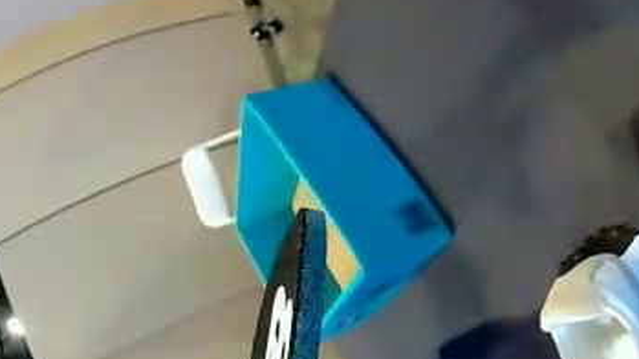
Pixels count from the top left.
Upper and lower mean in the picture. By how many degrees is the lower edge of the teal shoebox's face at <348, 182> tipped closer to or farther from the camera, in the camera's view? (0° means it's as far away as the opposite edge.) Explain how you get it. Normal (right, down, forward): (0.22, -0.62, -0.75)
Result: Closer by 40°.
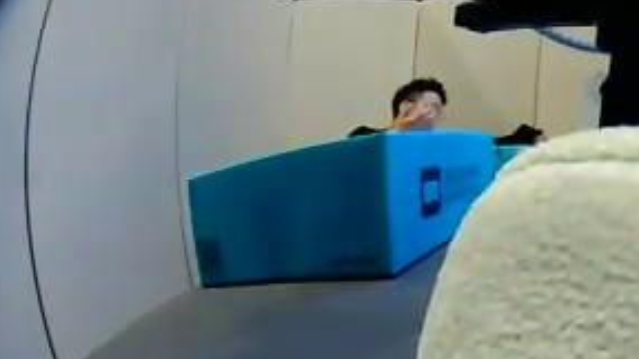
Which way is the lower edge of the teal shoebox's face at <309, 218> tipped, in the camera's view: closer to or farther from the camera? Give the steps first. Normal (right, down, forward): (-0.57, 0.13, -0.81)
Result: Farther.
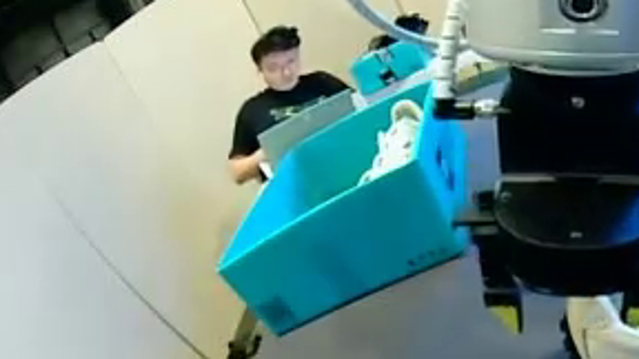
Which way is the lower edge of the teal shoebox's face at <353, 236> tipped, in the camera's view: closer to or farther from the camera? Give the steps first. Normal (right, down, forward): (-0.21, 0.46, -0.86)
Result: Farther.
